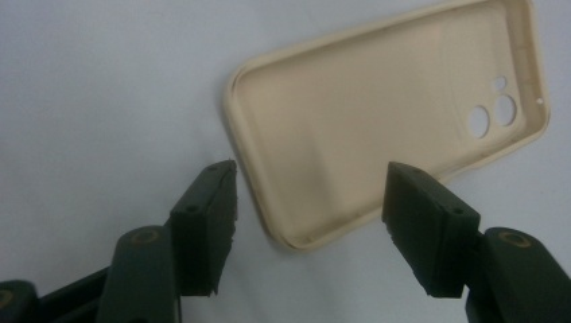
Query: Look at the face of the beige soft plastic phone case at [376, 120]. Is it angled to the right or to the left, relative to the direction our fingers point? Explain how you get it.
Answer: Normal (right, down, forward): x=0.28, y=0.07, z=-0.96
Fingers: x=-0.01, y=-0.31, z=0.95
Result: to the right
